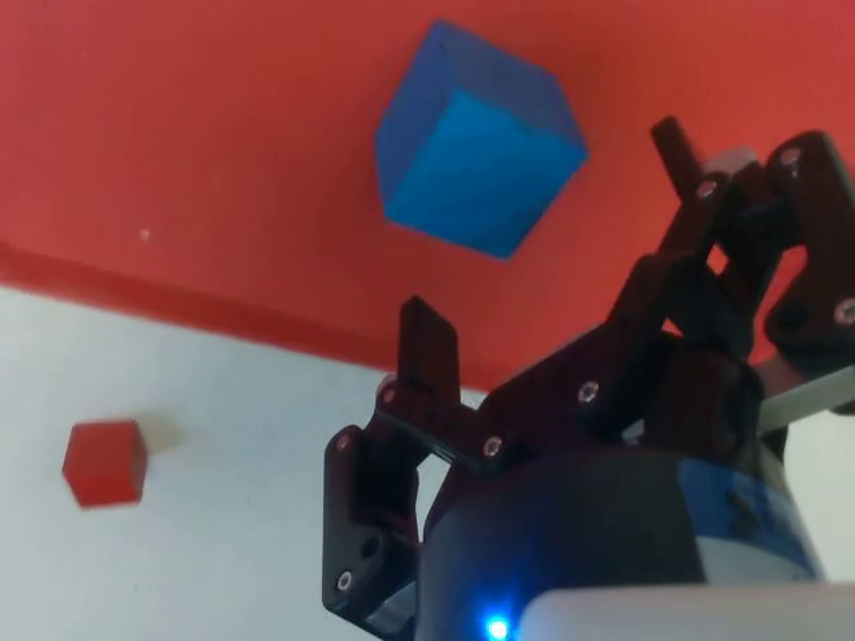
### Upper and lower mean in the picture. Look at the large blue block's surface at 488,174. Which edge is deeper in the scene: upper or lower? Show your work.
Normal (right, down, forward): [0.11, 0.75, -0.65]
Result: lower

